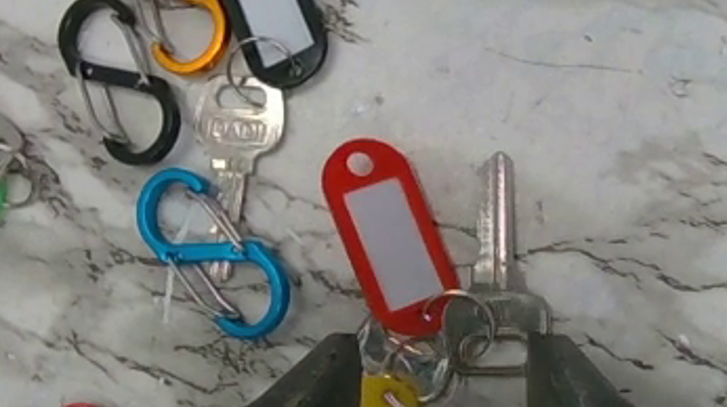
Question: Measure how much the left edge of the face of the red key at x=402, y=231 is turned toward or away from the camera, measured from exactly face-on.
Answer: Away from the camera by 2 deg.

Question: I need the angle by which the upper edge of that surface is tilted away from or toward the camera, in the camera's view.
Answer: Away from the camera by 3 deg.

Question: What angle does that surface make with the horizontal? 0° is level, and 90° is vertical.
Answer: 14 deg.

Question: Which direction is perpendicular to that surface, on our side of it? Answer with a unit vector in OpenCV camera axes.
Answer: x=-0.09, y=-0.09, z=-0.99

